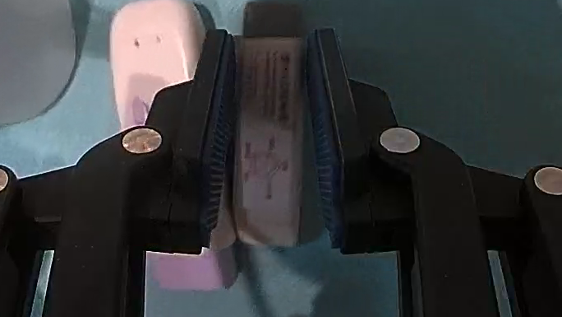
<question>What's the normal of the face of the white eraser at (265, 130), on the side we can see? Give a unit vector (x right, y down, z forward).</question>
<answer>(-0.13, 0.08, -0.99)</answer>
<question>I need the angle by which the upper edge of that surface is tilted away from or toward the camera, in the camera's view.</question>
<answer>1° toward</answer>
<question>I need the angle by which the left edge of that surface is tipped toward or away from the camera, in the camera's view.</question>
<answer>9° away</answer>
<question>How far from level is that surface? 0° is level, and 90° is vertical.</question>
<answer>3°</answer>
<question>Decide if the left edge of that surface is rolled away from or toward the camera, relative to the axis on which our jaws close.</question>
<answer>away</answer>
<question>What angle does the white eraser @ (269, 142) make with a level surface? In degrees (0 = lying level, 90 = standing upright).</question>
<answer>0°</answer>
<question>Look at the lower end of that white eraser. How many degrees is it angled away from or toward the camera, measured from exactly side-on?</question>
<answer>4° away</answer>
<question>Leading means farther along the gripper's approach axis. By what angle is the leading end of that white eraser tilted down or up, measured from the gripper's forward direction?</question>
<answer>53° up</answer>
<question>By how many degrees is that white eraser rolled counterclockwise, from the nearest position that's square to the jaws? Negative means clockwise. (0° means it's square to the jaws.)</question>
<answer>-2</answer>
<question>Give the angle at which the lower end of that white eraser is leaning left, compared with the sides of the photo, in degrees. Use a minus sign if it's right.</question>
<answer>2</answer>
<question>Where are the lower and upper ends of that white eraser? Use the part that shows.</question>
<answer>(265, 245) and (273, 37)</answer>
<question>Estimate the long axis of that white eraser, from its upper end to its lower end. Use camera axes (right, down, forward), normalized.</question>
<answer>(-0.03, 1.00, 0.09)</answer>
